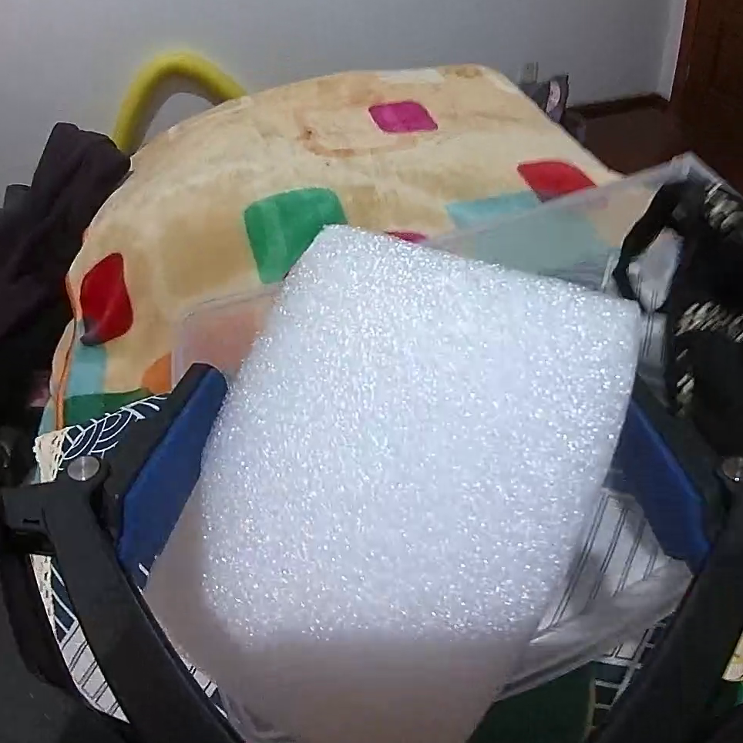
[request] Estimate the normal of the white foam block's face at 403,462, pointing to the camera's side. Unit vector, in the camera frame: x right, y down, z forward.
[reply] (-0.17, -0.13, -0.98)
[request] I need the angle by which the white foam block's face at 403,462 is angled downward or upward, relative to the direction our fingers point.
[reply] upward by 39 deg
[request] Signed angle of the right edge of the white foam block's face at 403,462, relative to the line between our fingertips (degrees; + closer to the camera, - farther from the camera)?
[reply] 6
